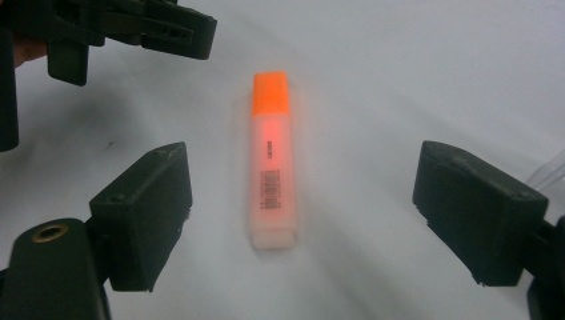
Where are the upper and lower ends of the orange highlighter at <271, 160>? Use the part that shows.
<271, 72> and <272, 248>
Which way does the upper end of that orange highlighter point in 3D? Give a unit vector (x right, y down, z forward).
[-0.02, -0.85, 0.53]
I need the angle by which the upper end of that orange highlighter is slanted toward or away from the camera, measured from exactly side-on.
Away by 35 degrees.
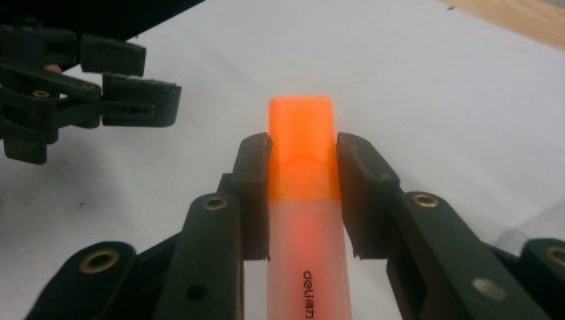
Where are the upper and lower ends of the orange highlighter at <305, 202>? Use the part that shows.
<303, 96> and <308, 319>
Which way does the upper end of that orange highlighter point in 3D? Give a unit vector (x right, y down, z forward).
[0.01, -0.91, 0.41]
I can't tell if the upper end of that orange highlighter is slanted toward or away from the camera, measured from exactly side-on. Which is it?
Away.
